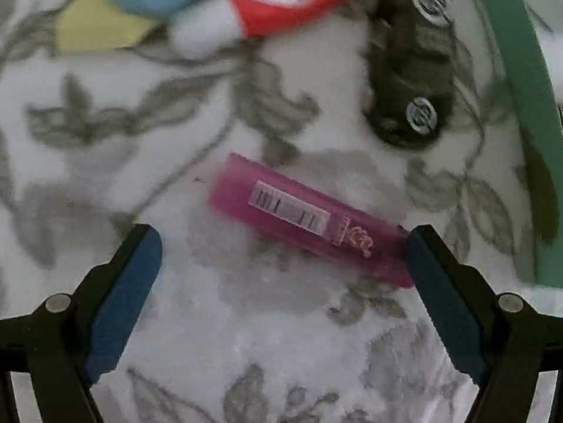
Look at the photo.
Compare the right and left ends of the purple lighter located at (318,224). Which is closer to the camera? left
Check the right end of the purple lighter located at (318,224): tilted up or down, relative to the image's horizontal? down
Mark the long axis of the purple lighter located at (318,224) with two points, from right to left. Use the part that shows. (420,267) and (218,176)
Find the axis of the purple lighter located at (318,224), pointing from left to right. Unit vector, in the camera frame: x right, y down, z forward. [0.90, 0.42, 0.10]
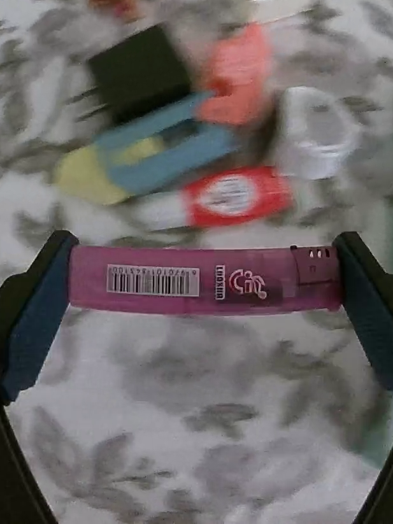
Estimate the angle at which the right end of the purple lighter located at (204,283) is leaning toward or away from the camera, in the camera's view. 0°
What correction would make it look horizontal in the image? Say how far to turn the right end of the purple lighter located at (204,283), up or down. turn it 2° down
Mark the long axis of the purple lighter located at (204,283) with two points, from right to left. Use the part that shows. (342,273) and (65,281)
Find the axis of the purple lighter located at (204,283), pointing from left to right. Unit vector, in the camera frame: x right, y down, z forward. [1.00, -0.03, -0.02]
